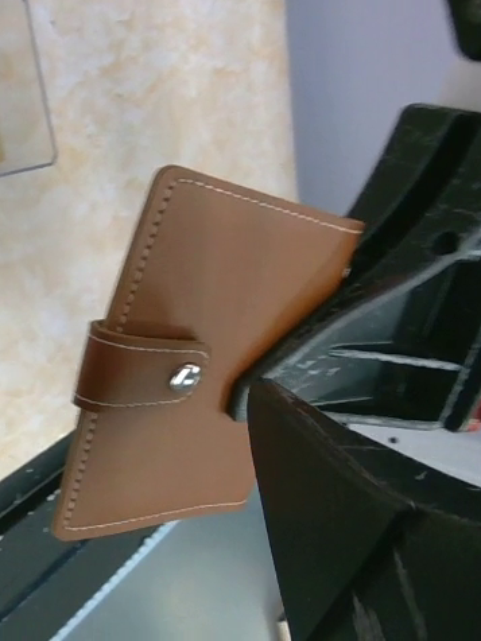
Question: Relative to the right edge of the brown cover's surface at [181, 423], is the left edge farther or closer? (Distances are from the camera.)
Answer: closer

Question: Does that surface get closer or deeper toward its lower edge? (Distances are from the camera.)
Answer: deeper

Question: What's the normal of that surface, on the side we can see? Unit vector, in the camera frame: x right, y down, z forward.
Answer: [0.66, 0.37, -0.65]

